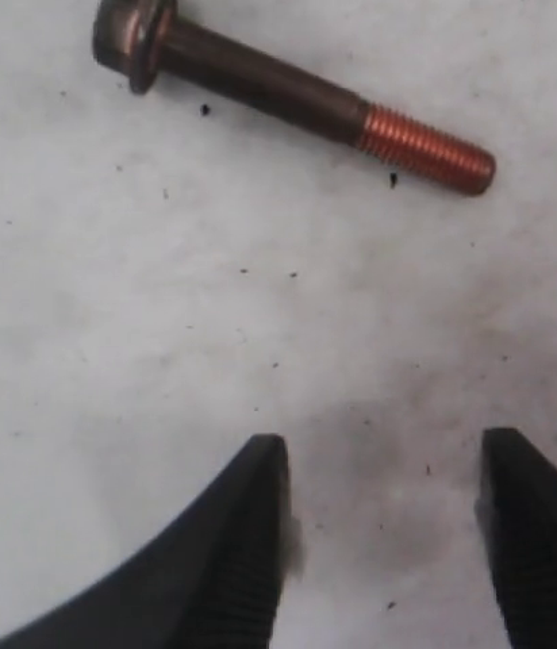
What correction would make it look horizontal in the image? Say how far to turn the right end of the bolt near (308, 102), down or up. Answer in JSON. {"turn": "up", "degrees": 22}
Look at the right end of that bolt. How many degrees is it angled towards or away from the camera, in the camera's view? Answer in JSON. {"direction": "away", "degrees": 2}
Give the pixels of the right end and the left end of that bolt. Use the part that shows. (493, 178) and (97, 15)
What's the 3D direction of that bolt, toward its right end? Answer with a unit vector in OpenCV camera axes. (0.94, 0.32, 0.09)
